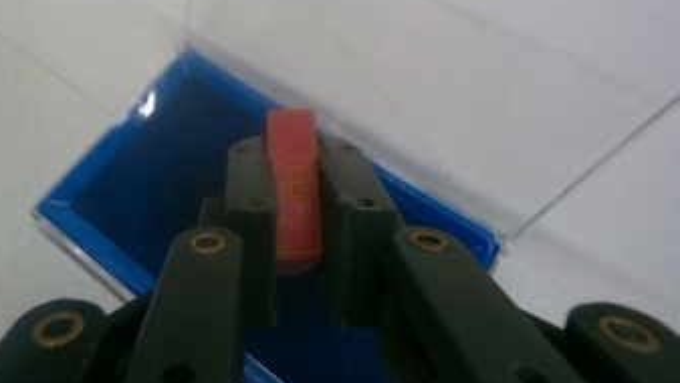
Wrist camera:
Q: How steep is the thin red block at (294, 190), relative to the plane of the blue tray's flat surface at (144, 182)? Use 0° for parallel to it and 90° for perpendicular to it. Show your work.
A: Ends: upper (287, 108); lower (302, 274)
Axis, lower to upper (right, down, forward): (-0.12, -0.94, 0.31)
Other normal: (0.17, -0.32, -0.93)
Result: 0 degrees
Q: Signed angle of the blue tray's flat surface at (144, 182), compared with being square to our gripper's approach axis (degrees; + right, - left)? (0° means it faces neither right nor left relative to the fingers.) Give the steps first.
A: Normal (right, down, forward): (0.17, -0.32, -0.93)
Fingers: (-0.19, -0.40, 0.90)
Result: -2
